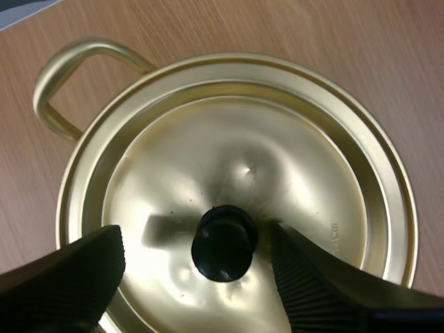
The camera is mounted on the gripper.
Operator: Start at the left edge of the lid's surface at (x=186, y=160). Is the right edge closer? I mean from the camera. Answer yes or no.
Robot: yes
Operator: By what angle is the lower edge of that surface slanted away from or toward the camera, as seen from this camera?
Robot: 1 degree away from the camera
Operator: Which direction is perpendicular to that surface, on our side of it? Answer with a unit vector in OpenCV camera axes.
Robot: [-0.13, 0.03, -0.99]
